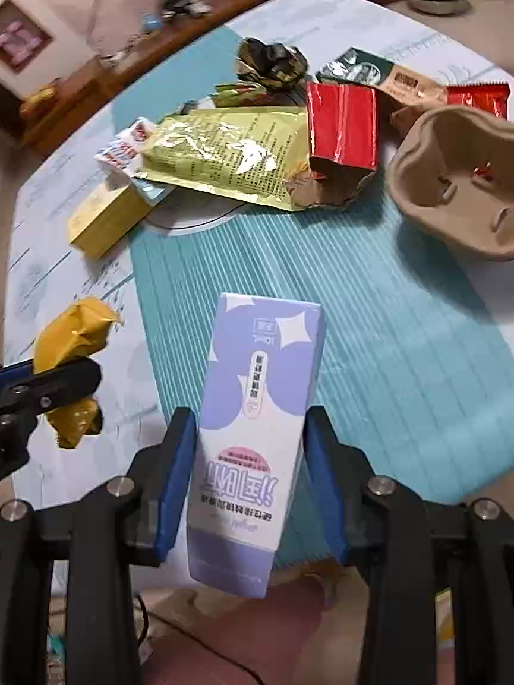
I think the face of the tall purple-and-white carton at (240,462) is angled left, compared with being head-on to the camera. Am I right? Yes
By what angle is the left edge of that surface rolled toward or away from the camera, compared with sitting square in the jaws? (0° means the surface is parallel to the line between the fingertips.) Away by 18°
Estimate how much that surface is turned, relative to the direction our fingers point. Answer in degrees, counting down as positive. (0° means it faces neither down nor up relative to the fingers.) -22
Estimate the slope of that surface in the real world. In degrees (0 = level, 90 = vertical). 14°
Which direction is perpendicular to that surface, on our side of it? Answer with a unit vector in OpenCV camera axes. [-0.29, -0.06, -0.95]
